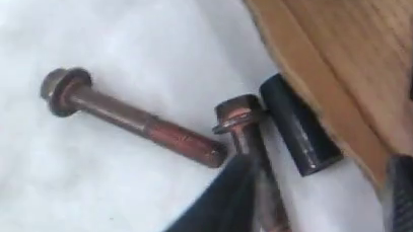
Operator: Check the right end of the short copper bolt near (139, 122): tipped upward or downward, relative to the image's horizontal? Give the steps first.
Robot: Ends: right (224, 160); left (43, 80)
Result: down
